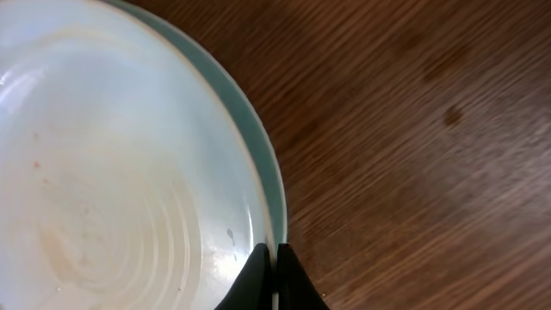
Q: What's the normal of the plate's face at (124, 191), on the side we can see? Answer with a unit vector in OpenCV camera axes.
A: x=-0.12, y=0.18, z=-0.98
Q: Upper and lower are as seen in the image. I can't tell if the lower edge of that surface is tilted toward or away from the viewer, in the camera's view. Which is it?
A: away
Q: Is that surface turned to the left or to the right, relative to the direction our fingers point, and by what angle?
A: left by 7°
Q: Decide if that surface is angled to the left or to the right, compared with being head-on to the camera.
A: left
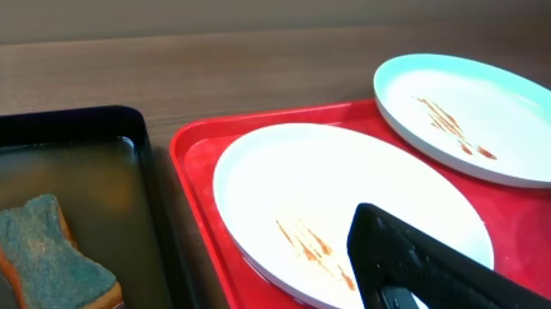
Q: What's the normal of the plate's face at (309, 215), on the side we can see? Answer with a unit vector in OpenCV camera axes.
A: x=0.16, y=-0.76, z=-0.63
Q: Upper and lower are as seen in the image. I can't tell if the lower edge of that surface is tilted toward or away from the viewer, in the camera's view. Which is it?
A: toward
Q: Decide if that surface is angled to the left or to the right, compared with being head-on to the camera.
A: right
